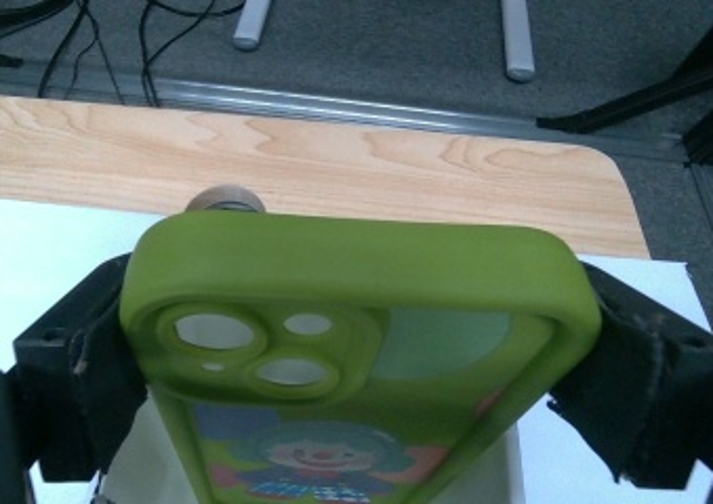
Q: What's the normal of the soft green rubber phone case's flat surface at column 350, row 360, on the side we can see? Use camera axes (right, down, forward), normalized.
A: (0.08, 0.71, -0.70)
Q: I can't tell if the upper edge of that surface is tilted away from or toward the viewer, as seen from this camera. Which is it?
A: Toward.
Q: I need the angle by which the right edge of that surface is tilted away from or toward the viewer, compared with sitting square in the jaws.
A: 1 degree toward.
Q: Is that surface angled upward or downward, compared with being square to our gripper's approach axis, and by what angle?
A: 27 degrees down.
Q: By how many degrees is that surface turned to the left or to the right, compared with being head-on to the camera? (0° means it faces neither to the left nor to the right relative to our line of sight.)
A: 6 degrees right.
